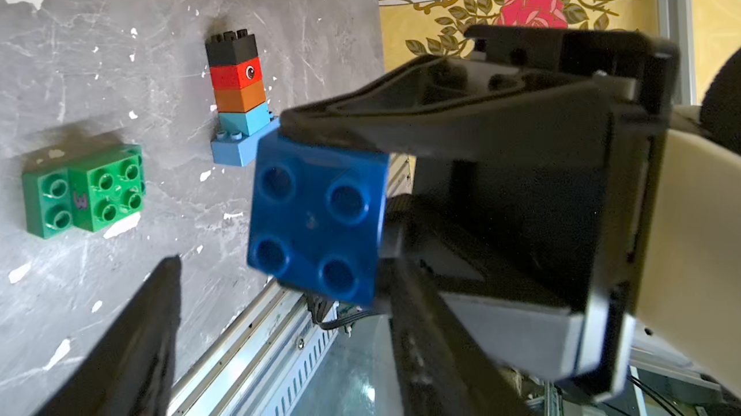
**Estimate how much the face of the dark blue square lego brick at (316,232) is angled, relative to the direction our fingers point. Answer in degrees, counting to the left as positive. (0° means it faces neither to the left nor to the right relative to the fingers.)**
7

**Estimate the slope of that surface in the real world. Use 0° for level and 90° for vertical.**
63 degrees

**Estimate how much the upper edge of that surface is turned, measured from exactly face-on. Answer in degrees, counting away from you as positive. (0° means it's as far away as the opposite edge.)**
-24

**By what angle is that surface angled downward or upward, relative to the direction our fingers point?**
Upward by 26 degrees

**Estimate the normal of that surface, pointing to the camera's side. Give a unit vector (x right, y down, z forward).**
[0.10, 0.35, -0.93]

